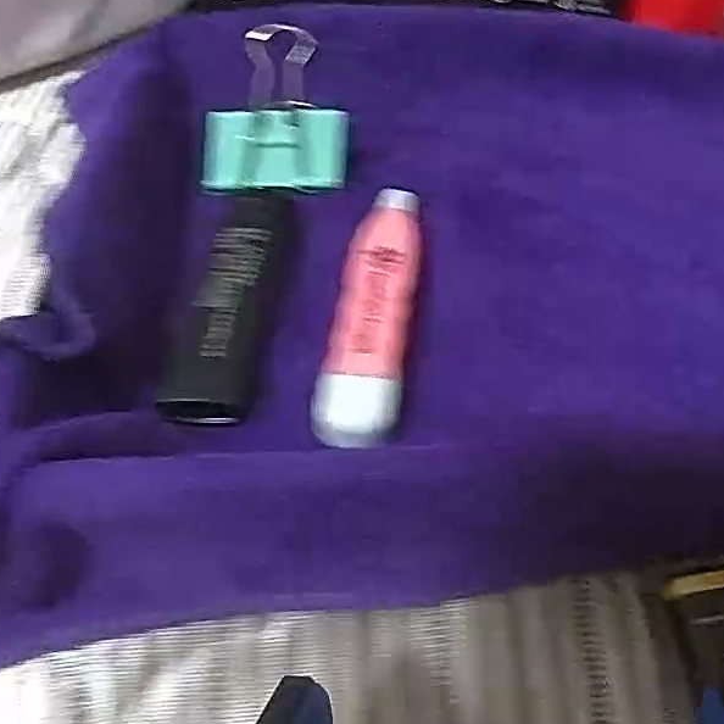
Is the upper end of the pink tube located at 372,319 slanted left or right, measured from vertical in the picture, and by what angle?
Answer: Right by 11°.
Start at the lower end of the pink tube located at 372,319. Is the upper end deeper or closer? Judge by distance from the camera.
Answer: Deeper.
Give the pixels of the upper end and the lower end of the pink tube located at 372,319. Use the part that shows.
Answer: 398,190 and 350,449
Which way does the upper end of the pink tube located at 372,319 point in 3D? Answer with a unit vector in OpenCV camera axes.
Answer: [0.13, -0.76, 0.64]
